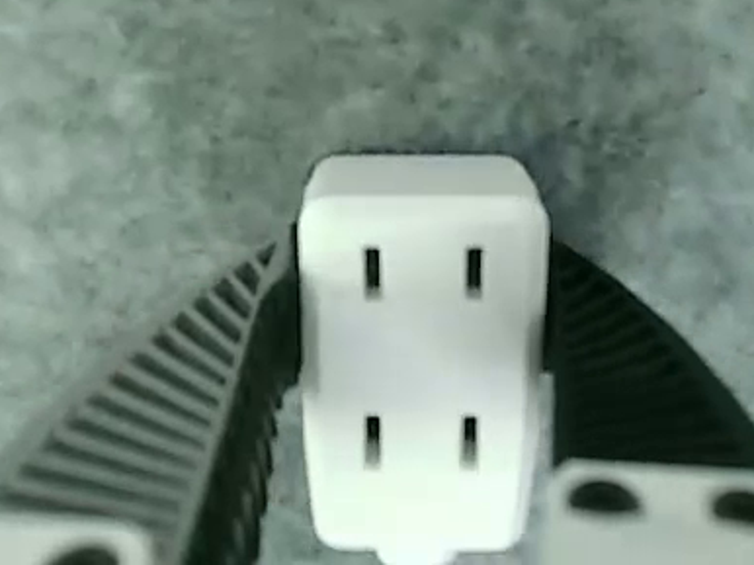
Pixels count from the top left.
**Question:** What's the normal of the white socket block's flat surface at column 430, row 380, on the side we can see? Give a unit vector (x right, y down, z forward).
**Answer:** [-0.05, 0.51, -0.86]

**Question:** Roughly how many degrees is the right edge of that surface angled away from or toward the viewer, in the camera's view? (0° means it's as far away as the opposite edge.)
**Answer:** 0 deg

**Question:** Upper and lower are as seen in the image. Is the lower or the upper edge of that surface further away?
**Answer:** lower

